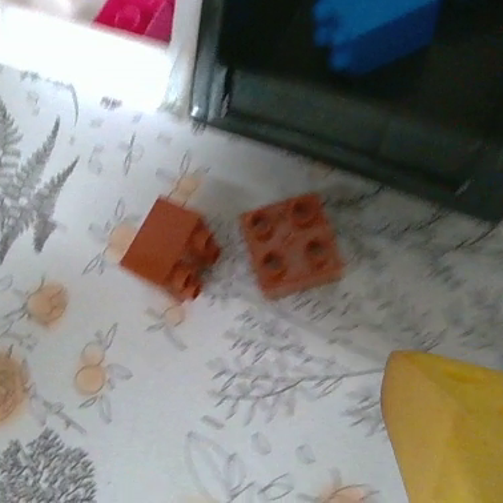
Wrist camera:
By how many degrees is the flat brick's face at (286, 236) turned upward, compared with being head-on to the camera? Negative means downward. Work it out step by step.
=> Normal (right, down, forward): x=-0.12, y=-0.23, z=-0.97
Result: 15
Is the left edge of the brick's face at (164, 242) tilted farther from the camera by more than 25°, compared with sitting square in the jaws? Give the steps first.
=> Normal (right, down, forward): x=-0.13, y=-0.31, z=-0.94
Line between the fingertips: x=0.99, y=-0.03, z=0.13
Result: No.
